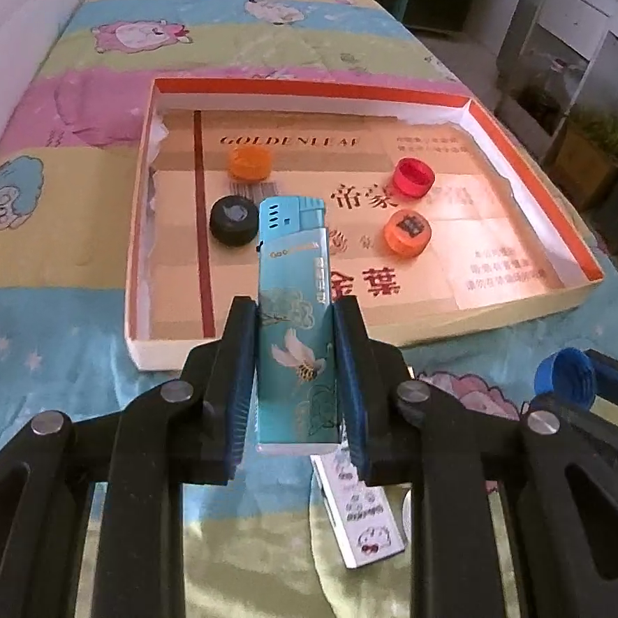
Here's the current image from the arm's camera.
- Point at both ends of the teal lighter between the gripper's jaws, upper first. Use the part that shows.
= [294, 195] and [298, 455]
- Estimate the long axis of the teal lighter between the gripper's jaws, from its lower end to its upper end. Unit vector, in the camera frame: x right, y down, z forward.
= x=-0.03, y=-0.94, z=0.35
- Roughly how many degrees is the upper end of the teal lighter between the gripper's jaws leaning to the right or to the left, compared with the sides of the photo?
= Left by 1 degree
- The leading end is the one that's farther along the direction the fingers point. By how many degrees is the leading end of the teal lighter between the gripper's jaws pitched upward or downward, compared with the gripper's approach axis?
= Up by 39 degrees
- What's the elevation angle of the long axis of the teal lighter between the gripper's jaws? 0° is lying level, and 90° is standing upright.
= 11 degrees
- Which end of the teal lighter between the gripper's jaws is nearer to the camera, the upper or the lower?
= Lower
